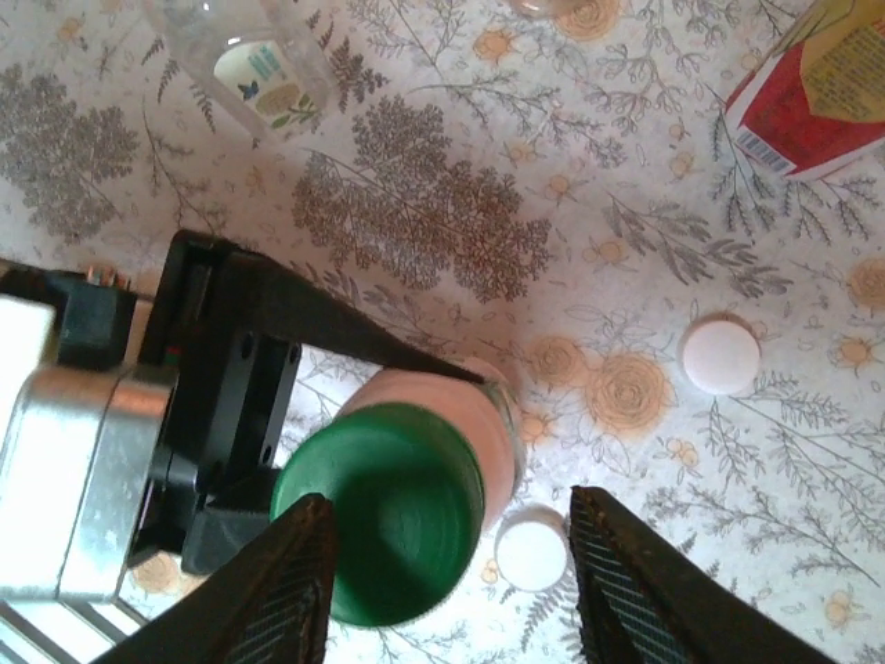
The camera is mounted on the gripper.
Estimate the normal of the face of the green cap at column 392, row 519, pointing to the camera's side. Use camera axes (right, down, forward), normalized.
[-0.07, -0.07, -1.00]
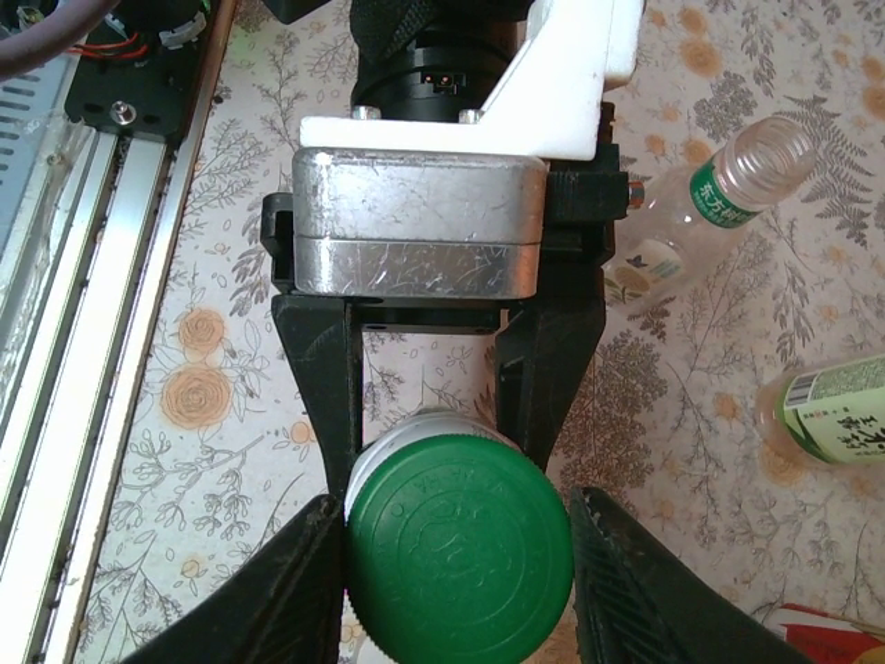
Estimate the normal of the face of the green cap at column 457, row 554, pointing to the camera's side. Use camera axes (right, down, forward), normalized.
[0.07, -0.14, -0.99]
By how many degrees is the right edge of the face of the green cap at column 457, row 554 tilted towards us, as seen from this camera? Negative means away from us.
-6
